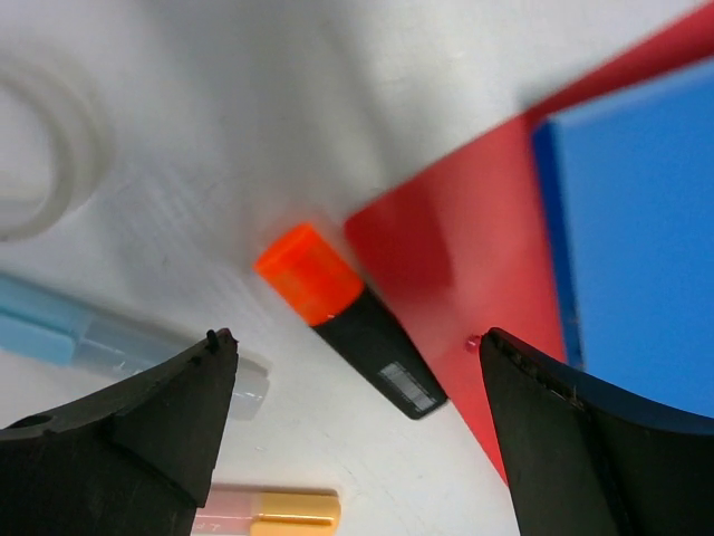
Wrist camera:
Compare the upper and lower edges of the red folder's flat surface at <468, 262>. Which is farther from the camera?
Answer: Lower
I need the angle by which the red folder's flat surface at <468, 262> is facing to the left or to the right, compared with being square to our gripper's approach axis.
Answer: Right by 5 deg
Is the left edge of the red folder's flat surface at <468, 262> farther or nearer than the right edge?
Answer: Nearer
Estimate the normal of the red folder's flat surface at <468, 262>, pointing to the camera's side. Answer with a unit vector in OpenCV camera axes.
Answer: (0.08, 0.40, -0.91)
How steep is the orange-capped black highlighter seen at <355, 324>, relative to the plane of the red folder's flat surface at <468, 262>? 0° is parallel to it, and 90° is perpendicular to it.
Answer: 3 deg
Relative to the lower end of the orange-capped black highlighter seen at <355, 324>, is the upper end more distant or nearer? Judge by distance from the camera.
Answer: Nearer
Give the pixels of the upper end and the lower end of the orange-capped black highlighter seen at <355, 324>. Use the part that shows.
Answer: <278, 238> and <435, 413>
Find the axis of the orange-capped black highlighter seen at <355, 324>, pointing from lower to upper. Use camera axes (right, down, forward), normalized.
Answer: (-0.58, -0.70, -0.42)
